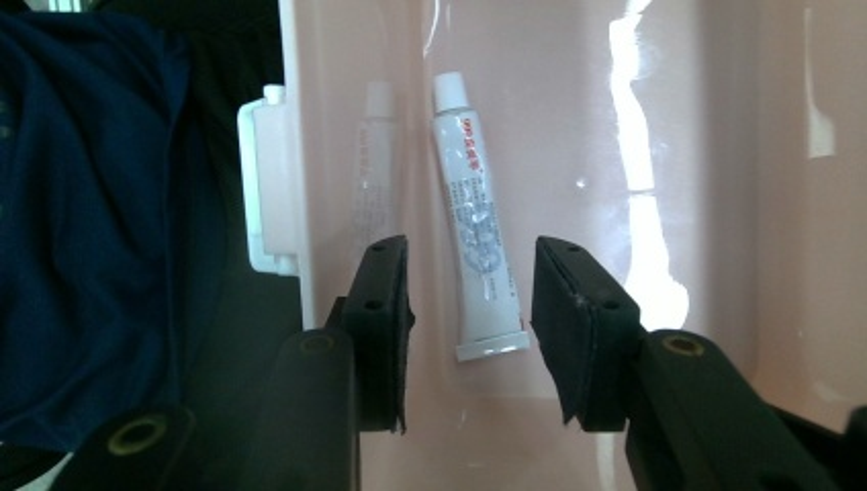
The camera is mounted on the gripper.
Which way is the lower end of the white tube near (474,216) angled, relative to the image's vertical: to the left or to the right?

Right

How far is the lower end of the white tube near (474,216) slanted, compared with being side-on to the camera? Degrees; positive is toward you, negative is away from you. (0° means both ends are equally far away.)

-5

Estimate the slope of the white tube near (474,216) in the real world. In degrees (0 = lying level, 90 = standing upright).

3°

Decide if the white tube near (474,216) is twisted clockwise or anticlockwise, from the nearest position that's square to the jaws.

Anticlockwise

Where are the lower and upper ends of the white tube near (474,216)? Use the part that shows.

(496,356) and (450,73)

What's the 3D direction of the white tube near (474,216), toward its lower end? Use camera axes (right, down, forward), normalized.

x=0.17, y=0.98, z=0.12

